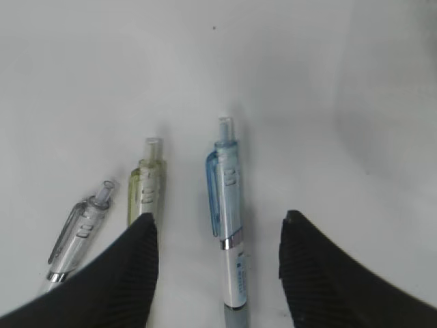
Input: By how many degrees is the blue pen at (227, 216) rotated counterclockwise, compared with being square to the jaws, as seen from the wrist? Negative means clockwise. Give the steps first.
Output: Ends: upper (219, 118); lower (237, 327)
Axis, lower to upper (right, down, forward): (-0.08, -0.98, -0.20)
Fingers: (-0.02, -0.45, 0.89)
Result: 5
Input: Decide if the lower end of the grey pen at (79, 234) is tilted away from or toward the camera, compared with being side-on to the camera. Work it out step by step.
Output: Ends: lower (44, 295); upper (109, 180)
Axis, upper to lower (right, down, forward): (-0.52, 0.82, 0.23)
Result: Away
